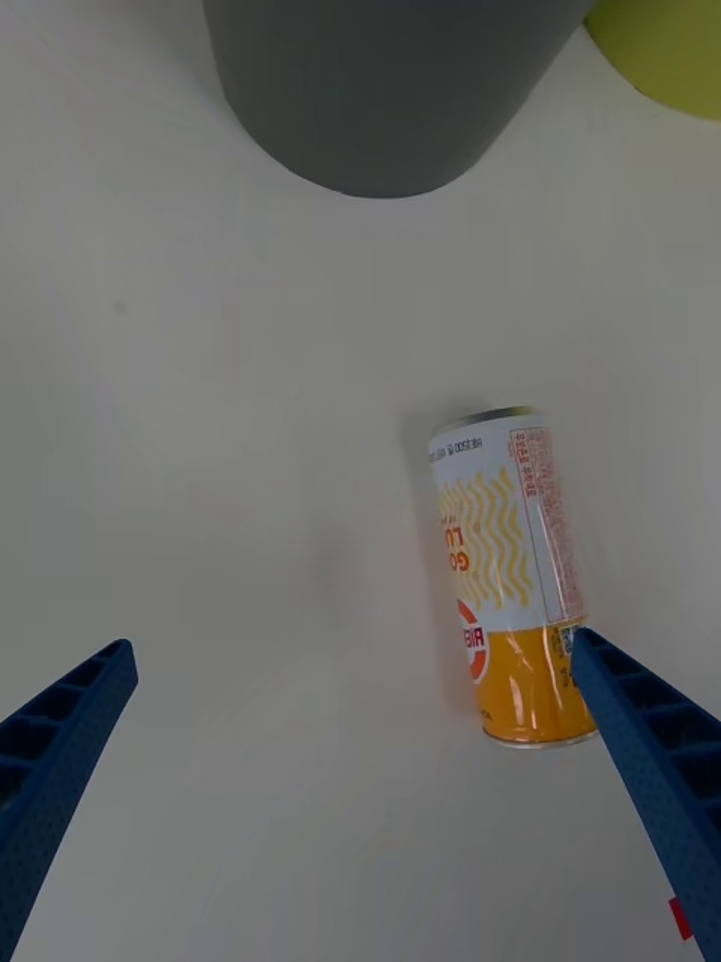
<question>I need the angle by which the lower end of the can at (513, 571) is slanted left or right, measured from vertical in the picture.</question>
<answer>Right by 8 deg</answer>
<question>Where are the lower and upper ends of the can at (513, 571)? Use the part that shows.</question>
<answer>(536, 745) and (491, 410)</answer>
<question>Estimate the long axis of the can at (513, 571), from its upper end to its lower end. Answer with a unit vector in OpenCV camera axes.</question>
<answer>x=0.11, y=0.99, z=-0.10</answer>
